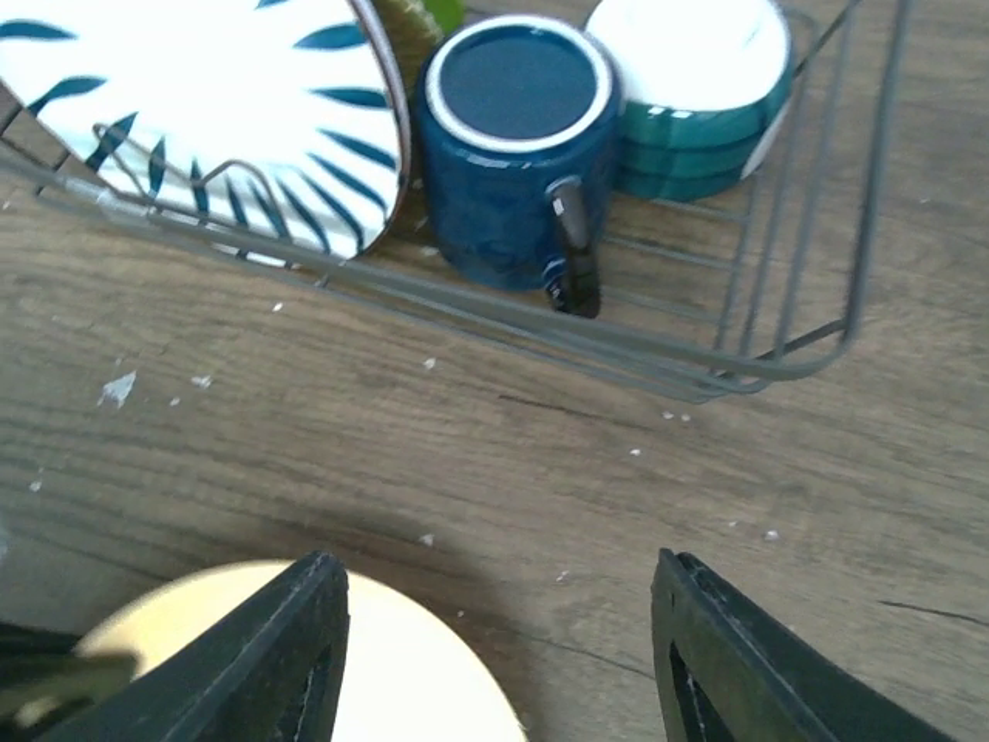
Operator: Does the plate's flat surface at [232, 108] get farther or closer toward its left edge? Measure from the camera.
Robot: Farther
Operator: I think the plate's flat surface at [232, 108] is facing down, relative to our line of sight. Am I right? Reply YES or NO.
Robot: YES
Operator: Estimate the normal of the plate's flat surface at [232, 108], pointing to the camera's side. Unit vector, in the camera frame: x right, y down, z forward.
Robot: [-0.33, 0.78, -0.54]
